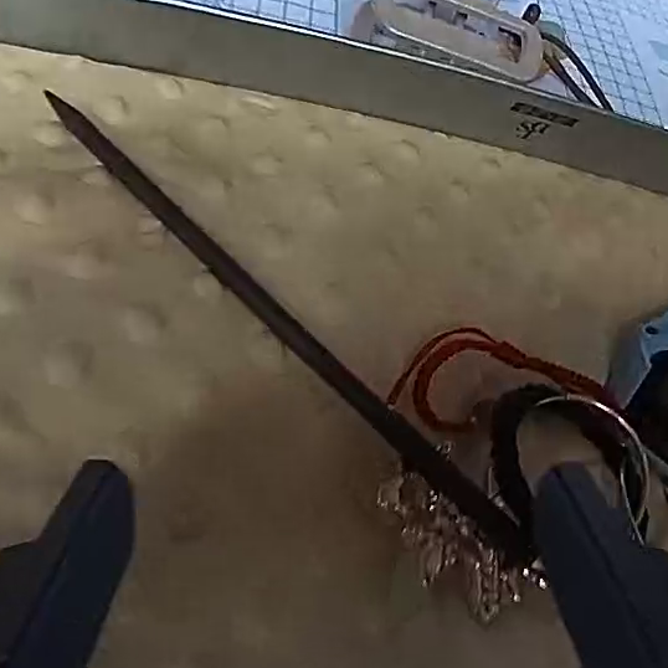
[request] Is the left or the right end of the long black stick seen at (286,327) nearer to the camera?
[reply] Right.
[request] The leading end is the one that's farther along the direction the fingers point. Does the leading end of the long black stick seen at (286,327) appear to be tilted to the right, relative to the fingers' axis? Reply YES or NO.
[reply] NO
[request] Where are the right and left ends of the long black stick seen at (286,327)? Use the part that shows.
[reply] (532,556) and (46,91)
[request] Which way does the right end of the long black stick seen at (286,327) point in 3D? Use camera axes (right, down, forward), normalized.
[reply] [0.72, 0.68, -0.15]
